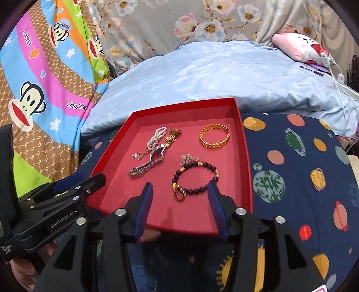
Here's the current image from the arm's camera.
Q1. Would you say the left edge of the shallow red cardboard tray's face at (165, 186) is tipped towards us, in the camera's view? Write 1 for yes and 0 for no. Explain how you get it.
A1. Normal (right, down, forward): x=-0.27, y=-0.68, z=-0.68
Result: 0

